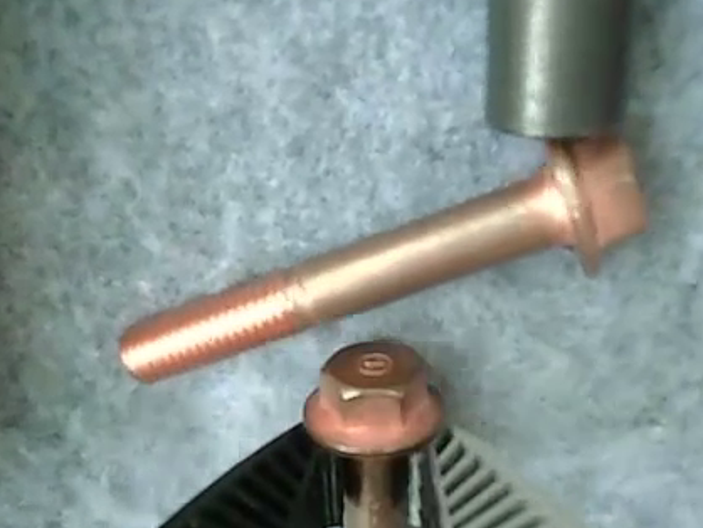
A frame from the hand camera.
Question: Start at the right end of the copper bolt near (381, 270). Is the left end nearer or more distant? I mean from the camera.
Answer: more distant

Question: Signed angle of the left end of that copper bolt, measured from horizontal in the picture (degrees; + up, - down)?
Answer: -20

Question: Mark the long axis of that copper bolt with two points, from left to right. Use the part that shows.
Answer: (122, 362) and (638, 178)

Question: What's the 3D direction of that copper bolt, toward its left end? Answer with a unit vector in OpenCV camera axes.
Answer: x=-0.91, y=0.33, z=0.24

